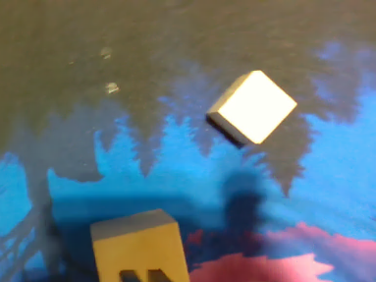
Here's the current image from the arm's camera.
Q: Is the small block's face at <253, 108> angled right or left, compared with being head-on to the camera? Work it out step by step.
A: Normal (right, down, forward): [0.17, 0.02, -0.99]
Result: right
